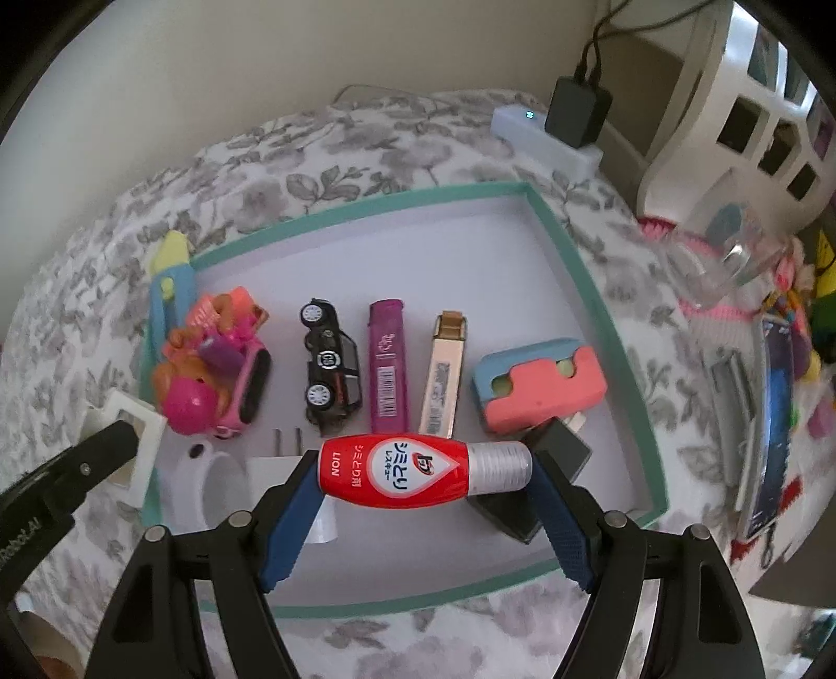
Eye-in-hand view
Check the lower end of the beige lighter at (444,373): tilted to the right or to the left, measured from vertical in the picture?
Left
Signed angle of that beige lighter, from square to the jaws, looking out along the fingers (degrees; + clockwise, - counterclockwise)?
12
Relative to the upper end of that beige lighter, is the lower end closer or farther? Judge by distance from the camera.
Closer
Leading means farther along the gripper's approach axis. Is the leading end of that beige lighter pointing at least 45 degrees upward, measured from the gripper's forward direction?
Yes
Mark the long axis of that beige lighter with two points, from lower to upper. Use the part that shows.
(433,435) and (454,311)
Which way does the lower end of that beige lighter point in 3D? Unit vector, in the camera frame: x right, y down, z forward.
[-0.18, 0.89, -0.41]
